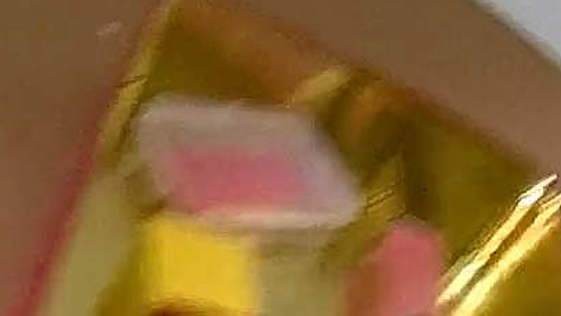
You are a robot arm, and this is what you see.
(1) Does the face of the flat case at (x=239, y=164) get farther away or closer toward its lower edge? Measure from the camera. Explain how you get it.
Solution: Normal (right, down, forward): (0.38, -0.72, -0.58)
Result: Closer
